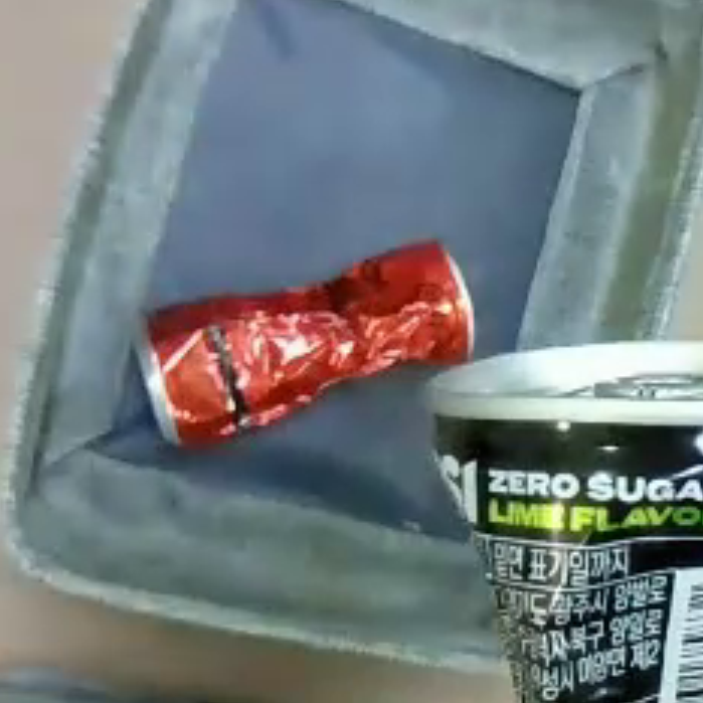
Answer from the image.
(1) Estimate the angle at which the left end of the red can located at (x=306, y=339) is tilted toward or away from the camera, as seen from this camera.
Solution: 6 degrees toward the camera
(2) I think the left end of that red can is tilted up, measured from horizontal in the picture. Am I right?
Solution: No
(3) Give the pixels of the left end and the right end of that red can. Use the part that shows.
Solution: (x=149, y=397) and (x=465, y=285)
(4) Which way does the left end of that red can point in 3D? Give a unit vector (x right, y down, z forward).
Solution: x=-0.94, y=0.33, z=-0.14
